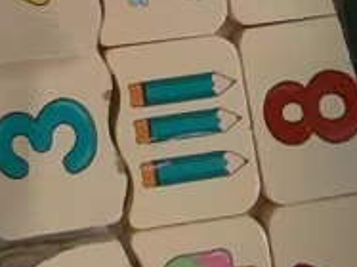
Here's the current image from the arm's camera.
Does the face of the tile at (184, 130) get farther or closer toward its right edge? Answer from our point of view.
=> Farther.
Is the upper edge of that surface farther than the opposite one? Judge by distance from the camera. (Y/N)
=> N
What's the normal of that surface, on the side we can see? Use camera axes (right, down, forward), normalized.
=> (0.26, 0.16, -0.95)
